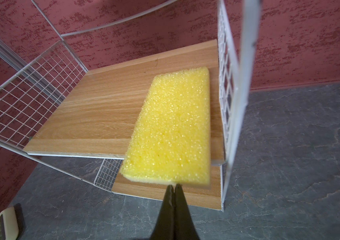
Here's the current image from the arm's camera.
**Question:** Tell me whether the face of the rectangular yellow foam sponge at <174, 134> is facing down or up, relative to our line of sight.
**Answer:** up

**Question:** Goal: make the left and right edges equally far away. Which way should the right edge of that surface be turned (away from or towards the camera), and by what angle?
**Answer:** turn it 16° away from the camera

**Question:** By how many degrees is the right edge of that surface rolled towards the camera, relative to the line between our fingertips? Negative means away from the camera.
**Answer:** 15

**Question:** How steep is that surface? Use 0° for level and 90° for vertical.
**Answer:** 2°

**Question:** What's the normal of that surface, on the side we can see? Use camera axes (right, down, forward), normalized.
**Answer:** [-0.27, -0.58, -0.77]

